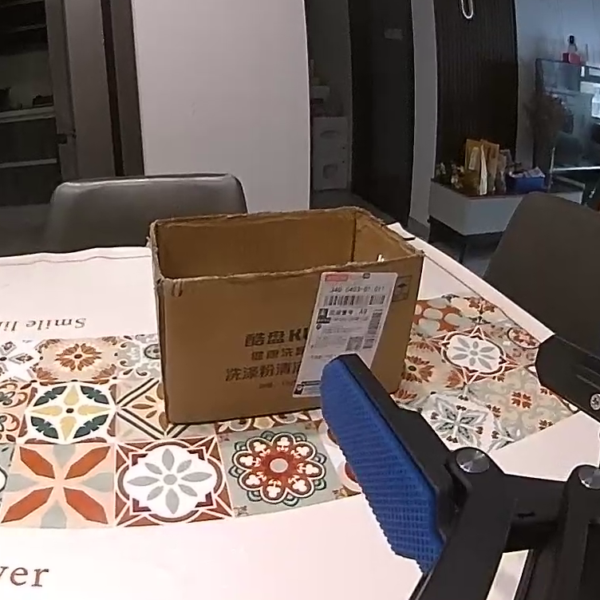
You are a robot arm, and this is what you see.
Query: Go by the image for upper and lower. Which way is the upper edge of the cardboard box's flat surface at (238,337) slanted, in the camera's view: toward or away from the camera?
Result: Toward.
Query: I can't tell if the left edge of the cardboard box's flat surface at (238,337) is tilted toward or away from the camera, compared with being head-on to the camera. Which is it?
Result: Toward.
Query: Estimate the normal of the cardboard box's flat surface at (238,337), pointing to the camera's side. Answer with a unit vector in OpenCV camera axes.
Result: [0.31, 0.47, -0.83]
